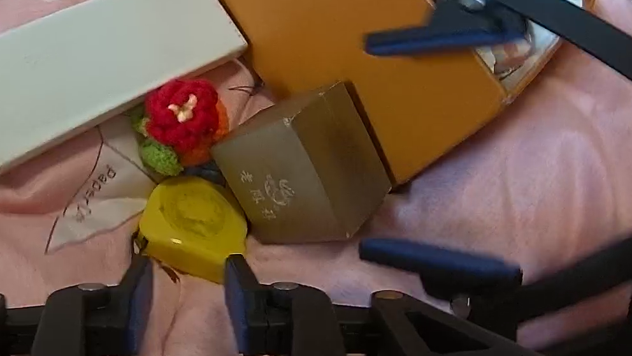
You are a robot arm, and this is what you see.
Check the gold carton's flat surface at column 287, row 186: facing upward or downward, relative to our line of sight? down
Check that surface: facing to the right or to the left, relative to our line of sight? left
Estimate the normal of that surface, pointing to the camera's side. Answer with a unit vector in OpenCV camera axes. [-0.47, 0.46, -0.75]
